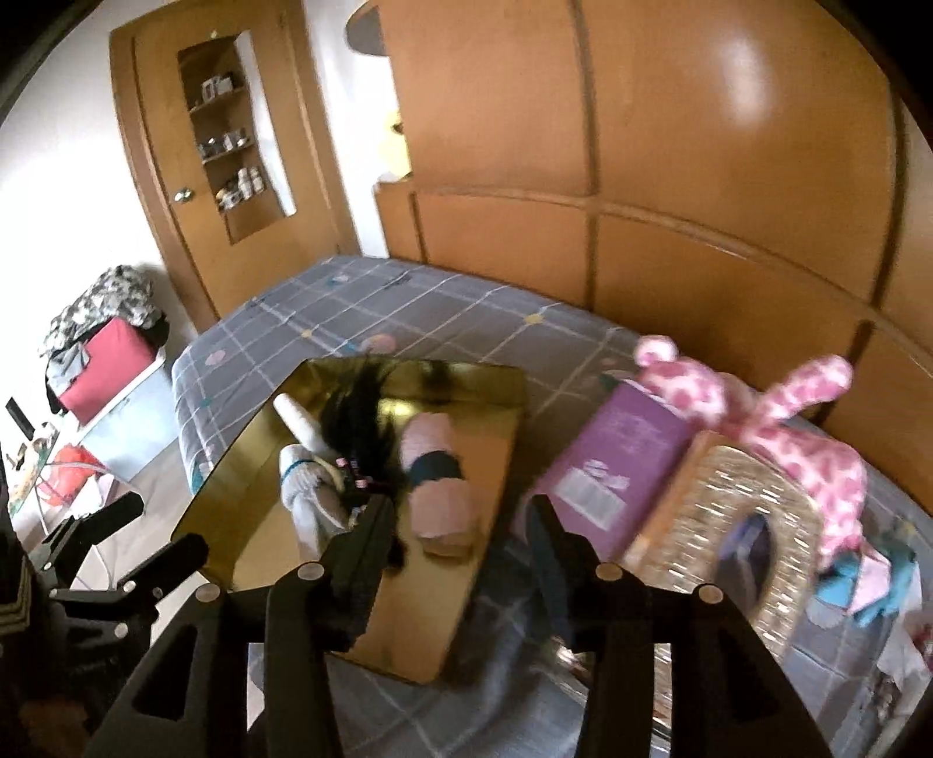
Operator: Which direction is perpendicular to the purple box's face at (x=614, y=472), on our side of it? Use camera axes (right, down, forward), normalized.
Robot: x=0.00, y=-0.67, z=-0.75
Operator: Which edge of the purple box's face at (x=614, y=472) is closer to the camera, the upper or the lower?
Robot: lower
